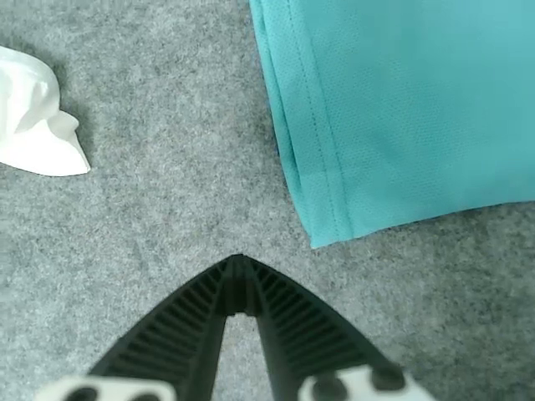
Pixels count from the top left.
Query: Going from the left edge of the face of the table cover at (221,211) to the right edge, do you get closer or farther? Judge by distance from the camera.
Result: closer
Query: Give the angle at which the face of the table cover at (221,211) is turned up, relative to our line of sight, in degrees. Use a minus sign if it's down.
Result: -10
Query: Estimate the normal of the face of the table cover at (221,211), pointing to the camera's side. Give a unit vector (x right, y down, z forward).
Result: x=-0.10, y=0.15, z=-0.98
